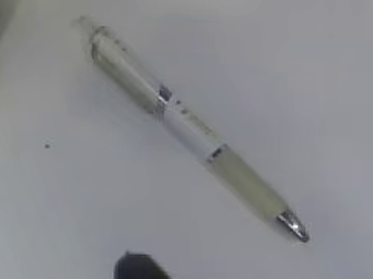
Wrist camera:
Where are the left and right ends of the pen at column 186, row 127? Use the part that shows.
column 76, row 23 and column 307, row 240
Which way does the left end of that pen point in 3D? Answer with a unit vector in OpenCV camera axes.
(-0.70, -0.69, 0.15)
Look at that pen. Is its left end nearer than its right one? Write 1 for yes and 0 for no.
0
